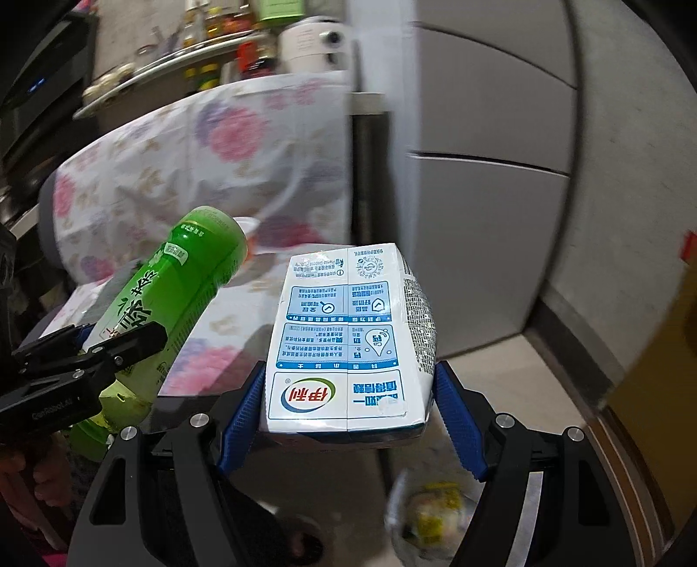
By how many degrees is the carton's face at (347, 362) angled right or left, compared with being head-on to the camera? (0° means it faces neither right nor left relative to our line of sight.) 6 degrees left.
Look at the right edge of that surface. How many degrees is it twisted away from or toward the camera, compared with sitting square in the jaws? 5 degrees toward.
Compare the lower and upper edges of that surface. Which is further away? Upper.
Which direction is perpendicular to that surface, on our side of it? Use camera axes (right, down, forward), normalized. [-0.08, -0.76, -0.64]
